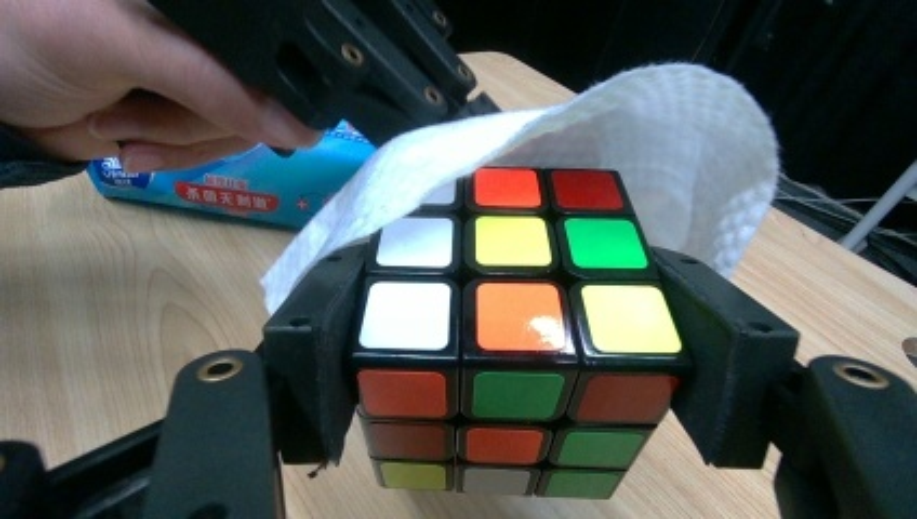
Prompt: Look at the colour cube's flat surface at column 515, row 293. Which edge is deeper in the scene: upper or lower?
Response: Upper.

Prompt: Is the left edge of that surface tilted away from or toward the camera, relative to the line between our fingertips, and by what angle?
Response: 0°.

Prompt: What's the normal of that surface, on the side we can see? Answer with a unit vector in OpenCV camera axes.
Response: [0.00, -0.64, -0.76]

